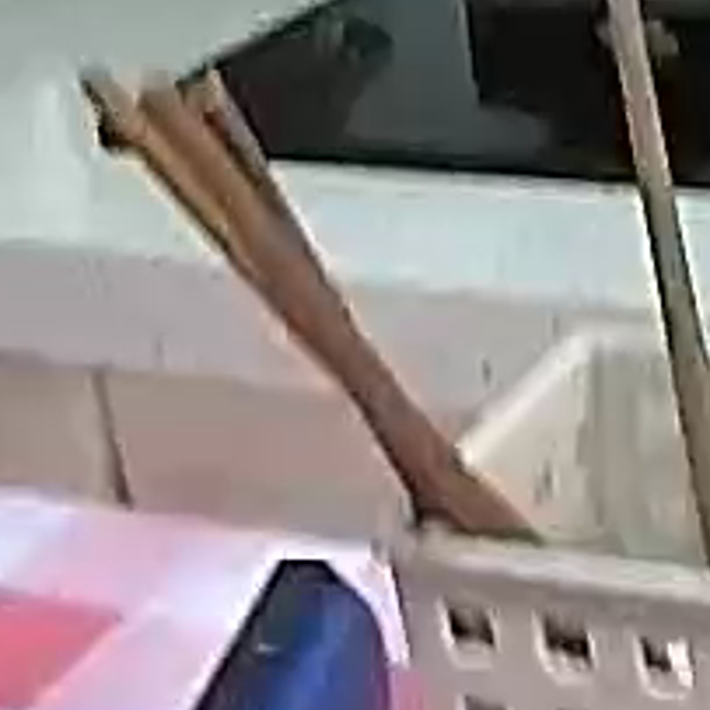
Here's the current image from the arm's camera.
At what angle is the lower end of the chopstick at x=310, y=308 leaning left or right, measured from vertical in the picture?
37° right
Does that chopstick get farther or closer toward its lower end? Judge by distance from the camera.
Farther
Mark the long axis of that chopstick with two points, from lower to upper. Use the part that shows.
x=507, y=561 and x=121, y=50
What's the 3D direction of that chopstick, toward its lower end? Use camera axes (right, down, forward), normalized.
[0.45, 0.59, 0.67]
